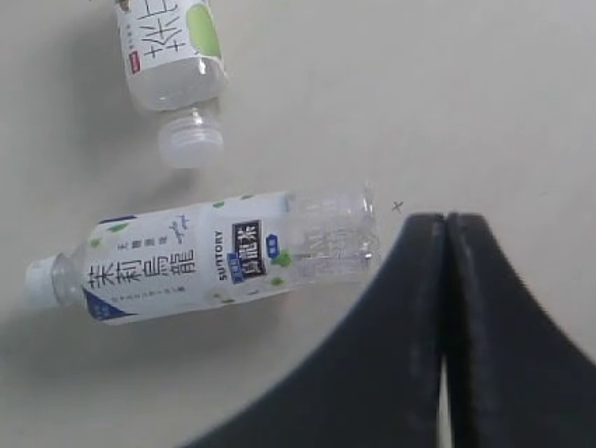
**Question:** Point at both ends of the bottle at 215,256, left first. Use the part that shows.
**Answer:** 26,291 and 375,226

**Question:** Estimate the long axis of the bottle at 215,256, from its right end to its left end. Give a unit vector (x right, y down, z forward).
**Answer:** [-0.98, 0.16, 0.15]

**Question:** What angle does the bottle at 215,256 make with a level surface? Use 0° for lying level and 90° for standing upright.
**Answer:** 1 degree

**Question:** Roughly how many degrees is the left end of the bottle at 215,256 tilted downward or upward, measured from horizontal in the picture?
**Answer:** Down by 11 degrees

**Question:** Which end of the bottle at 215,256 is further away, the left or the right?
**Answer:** Left

